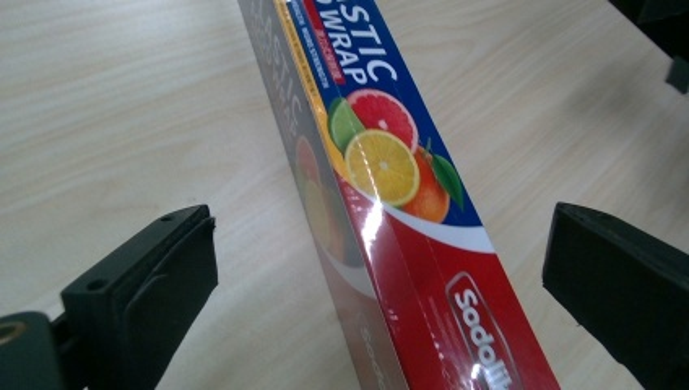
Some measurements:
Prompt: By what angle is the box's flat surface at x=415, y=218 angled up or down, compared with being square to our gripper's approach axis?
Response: 39 deg up.

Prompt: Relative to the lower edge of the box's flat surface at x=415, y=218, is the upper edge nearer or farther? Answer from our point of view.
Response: Farther.

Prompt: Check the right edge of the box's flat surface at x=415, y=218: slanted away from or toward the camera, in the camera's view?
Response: Away.

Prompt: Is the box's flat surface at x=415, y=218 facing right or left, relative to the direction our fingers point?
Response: Right.

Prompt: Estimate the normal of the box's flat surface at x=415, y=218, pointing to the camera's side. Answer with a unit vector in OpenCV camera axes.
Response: x=0.27, y=-0.36, z=-0.89

